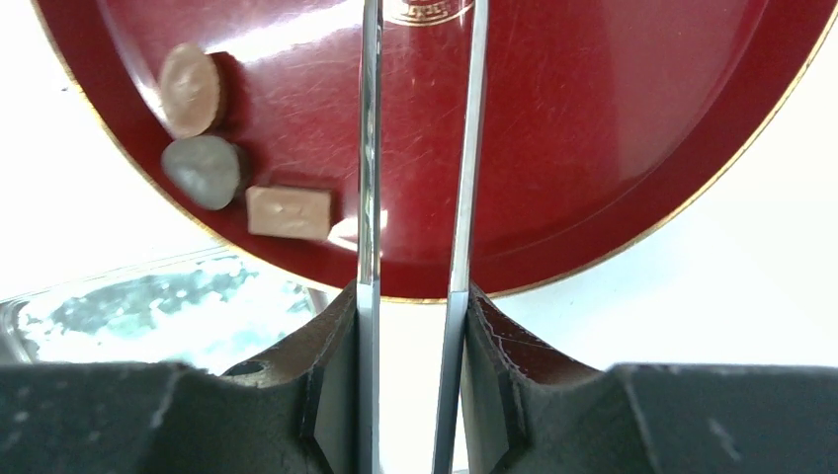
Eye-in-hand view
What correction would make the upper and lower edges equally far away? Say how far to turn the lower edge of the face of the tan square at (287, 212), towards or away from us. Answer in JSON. {"turn": "towards", "degrees": 13}
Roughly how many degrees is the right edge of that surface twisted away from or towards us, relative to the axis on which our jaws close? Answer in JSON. {"direction": "towards", "degrees": 3}
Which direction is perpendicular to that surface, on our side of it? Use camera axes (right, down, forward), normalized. [-0.05, 0.27, -0.96]
